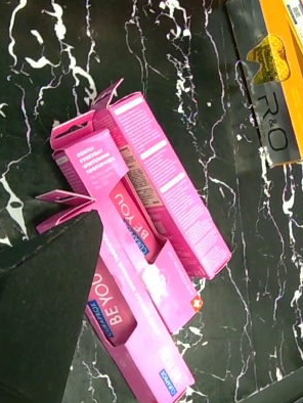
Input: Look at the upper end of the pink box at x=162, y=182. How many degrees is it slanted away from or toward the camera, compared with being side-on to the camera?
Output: Toward by 11 degrees.
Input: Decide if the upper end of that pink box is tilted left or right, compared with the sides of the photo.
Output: Left.
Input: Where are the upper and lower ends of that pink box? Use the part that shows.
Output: x=109, y=86 and x=214, y=275
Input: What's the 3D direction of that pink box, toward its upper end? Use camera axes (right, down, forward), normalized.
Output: (-0.48, -0.85, -0.21)
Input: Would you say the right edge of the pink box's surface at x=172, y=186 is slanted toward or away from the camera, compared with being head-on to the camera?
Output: Away.
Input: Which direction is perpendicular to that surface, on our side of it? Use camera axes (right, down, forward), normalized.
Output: (0.51, -0.08, -0.86)
